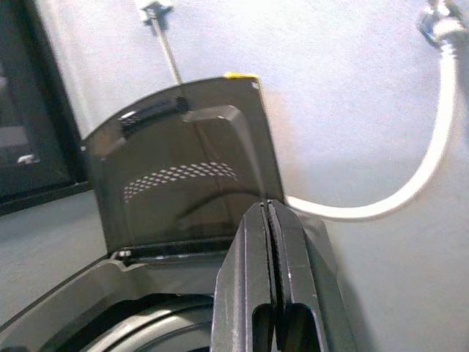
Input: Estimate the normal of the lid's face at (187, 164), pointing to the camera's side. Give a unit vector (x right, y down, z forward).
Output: (-0.44, 0.26, -0.86)
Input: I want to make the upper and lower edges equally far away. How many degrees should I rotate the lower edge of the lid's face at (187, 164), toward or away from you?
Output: Turn it toward me by 16°.
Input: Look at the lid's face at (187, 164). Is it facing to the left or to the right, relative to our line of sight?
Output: To the left.
